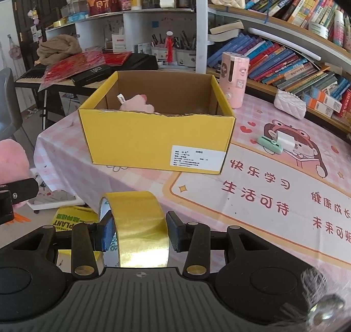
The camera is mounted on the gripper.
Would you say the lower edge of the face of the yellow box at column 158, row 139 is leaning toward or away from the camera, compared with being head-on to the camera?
Away
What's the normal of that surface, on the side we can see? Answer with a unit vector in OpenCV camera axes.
x=-0.04, y=0.69, z=-0.72
